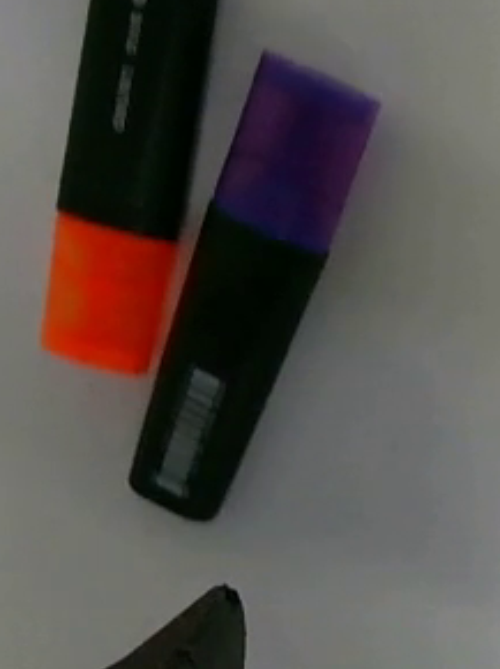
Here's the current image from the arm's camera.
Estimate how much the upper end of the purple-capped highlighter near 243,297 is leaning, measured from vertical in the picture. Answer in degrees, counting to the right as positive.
21
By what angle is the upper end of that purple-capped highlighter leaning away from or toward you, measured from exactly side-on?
Toward by 19 degrees.
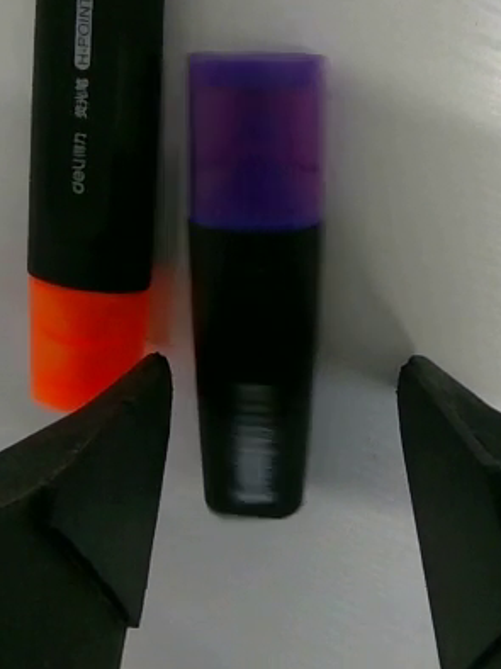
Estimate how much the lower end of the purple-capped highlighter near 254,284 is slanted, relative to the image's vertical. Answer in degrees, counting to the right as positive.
1
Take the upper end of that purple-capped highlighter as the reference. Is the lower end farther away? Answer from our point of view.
Yep.
